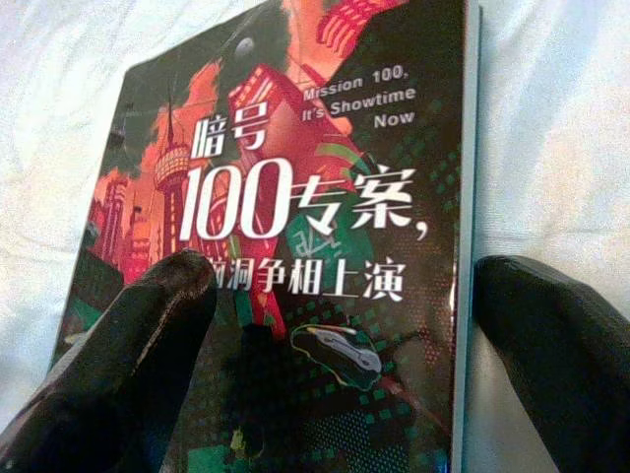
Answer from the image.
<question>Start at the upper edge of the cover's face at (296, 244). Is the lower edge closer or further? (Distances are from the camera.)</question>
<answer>Closer.</answer>
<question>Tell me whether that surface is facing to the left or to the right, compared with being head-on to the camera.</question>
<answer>To the left.</answer>
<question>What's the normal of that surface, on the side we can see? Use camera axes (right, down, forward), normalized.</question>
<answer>[-0.53, -0.23, -0.82]</answer>
